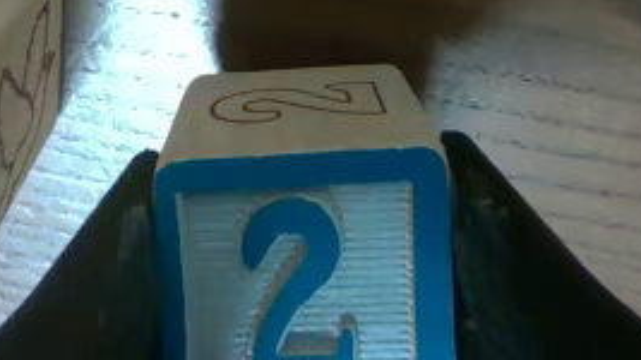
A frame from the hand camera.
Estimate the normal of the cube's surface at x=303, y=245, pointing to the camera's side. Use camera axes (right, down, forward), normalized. (0.07, 0.39, -0.92)
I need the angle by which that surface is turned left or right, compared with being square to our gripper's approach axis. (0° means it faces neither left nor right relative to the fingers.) 2 degrees right
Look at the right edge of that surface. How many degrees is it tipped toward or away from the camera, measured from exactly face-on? 3 degrees away
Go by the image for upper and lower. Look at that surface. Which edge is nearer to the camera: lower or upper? upper
